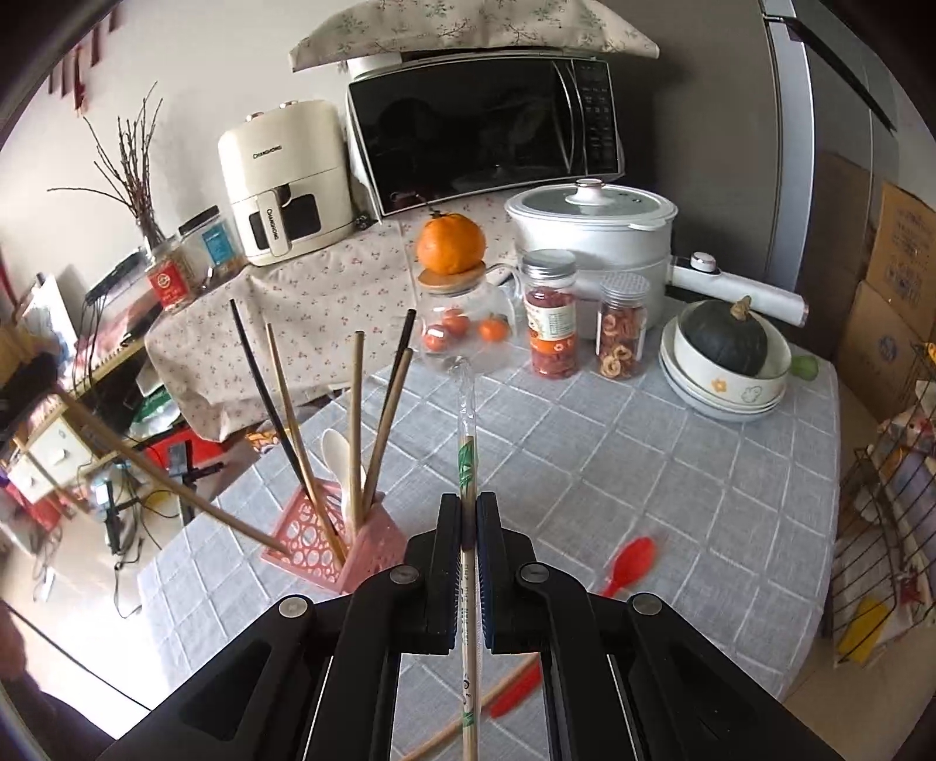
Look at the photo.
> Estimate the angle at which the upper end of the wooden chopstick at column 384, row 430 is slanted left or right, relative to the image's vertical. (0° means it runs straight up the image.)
15° right
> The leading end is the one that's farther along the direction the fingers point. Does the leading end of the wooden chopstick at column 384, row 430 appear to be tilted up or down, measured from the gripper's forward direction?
Down
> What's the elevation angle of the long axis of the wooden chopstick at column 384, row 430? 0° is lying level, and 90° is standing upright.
58°
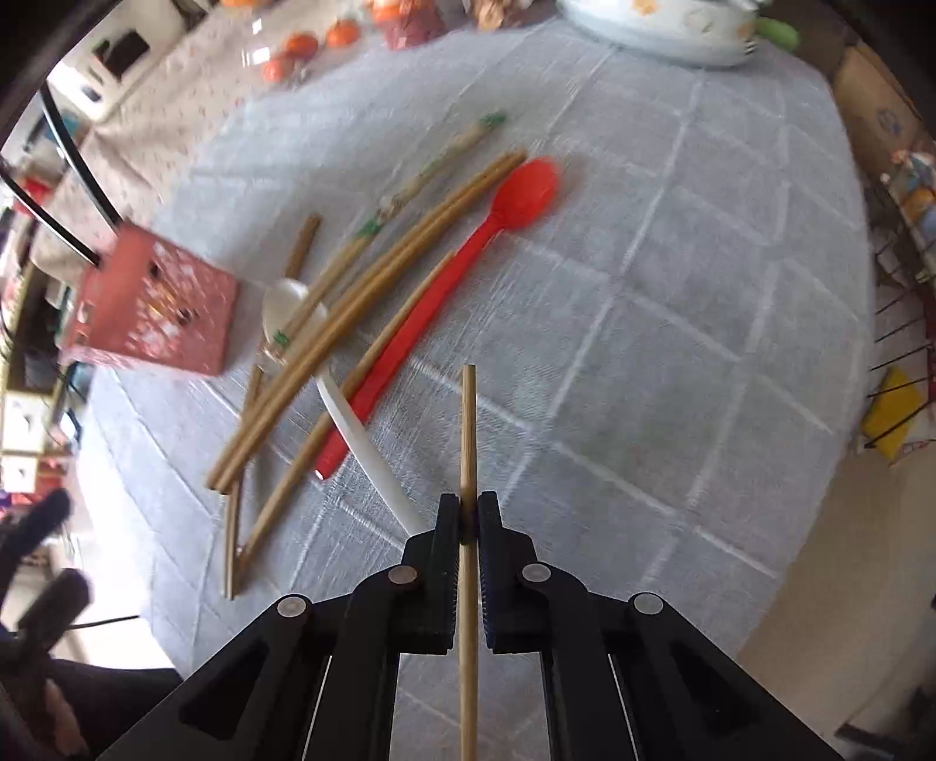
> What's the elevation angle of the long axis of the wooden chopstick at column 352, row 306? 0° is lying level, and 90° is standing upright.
1°
